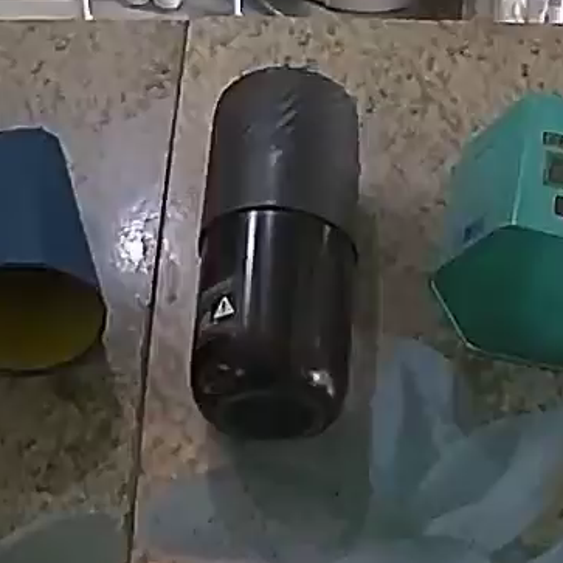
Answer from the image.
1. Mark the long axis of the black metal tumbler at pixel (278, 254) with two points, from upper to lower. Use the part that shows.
(289, 67) and (267, 440)
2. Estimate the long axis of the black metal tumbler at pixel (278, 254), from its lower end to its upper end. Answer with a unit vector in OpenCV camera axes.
[0.05, -0.86, 0.52]
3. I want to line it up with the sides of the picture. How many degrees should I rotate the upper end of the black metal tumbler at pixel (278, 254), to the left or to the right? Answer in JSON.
{"turn": "left", "degrees": 3}
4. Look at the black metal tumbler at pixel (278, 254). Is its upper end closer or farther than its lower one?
Farther.
